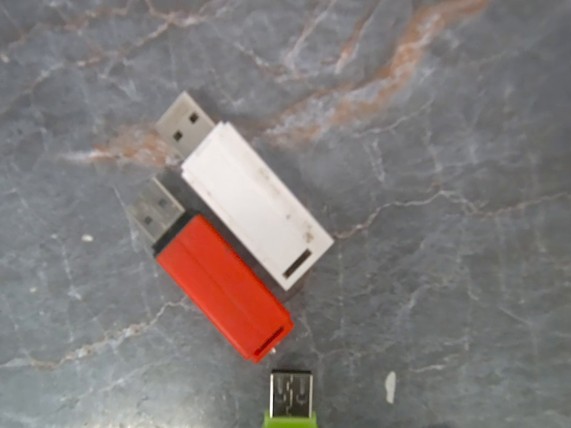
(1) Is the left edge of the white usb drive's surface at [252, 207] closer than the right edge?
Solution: No
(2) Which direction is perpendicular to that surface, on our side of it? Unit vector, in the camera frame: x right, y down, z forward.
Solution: x=-0.08, y=-0.08, z=-0.99
